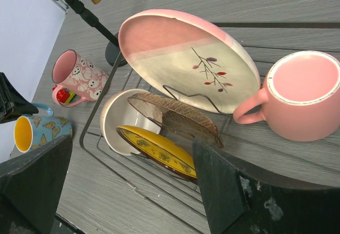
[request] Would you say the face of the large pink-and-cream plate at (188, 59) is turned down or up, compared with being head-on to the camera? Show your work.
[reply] Normal (right, down, forward): x=-0.47, y=0.84, z=-0.27
Result: down
